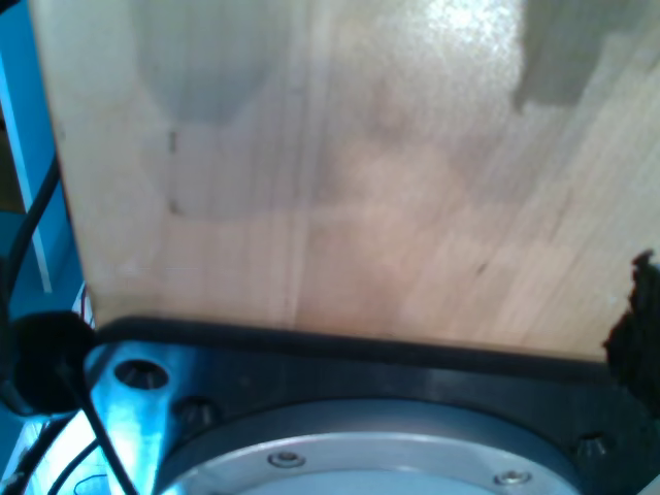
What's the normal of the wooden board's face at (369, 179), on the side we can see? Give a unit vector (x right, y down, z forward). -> x=-0.01, y=0.67, z=-0.74
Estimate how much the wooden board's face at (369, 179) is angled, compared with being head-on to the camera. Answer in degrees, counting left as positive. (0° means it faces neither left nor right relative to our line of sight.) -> -3
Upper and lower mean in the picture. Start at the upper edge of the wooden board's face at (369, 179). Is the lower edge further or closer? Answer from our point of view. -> further
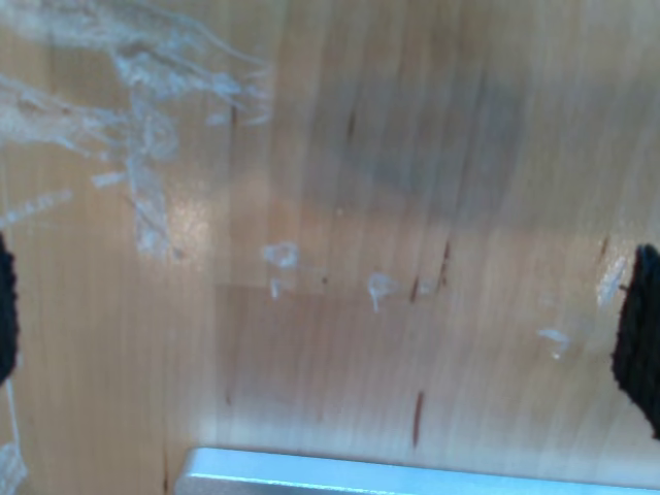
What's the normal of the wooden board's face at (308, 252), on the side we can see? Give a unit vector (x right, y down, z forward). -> x=-0.09, y=0.48, z=-0.87
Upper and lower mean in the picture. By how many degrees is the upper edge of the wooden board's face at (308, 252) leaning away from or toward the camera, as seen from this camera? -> toward by 29 deg
